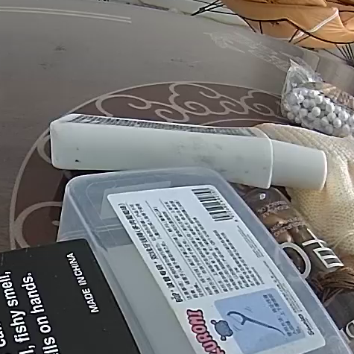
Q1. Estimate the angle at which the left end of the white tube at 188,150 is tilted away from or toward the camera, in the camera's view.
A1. toward by 3°

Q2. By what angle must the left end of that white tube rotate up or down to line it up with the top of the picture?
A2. turn it down by 7°

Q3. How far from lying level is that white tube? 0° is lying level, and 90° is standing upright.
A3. 9°

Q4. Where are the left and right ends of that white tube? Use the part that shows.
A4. 47,139 and 327,174

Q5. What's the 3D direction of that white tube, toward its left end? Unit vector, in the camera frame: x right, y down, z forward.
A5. x=-1.00, y=-0.09, z=-0.03

